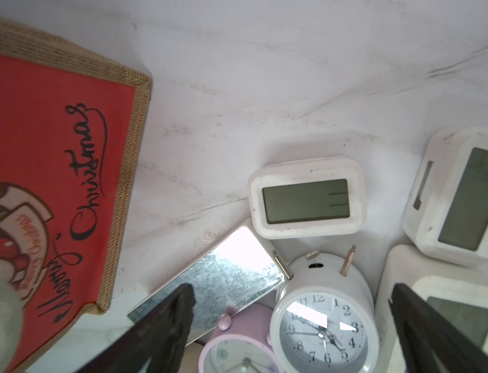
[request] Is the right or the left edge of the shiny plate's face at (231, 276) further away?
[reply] Left.
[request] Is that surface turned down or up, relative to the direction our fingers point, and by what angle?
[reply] Up by 13°.
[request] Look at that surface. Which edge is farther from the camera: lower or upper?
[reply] Lower.
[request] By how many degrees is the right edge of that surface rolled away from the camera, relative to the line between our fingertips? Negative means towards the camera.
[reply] -4
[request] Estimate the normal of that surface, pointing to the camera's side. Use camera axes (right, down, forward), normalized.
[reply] [-0.30, 0.26, -0.92]
